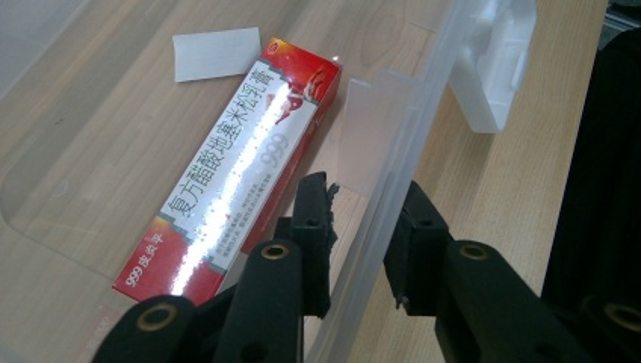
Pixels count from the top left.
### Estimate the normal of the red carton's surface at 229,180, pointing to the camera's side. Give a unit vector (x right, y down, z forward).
x=0.04, y=-0.29, z=-0.96

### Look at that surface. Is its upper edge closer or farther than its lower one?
farther

